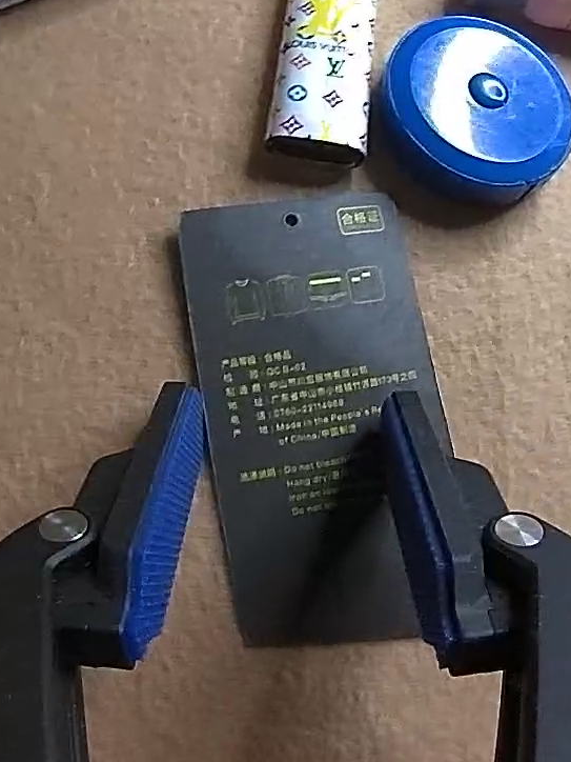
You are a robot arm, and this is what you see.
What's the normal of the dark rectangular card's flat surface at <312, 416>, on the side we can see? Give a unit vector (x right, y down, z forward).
(0.09, -0.14, -0.99)

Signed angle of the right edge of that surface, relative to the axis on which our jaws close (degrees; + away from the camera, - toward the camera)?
5

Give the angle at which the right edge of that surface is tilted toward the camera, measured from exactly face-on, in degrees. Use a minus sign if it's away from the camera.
-7

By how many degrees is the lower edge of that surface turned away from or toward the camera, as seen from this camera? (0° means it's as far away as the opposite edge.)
toward by 5 deg

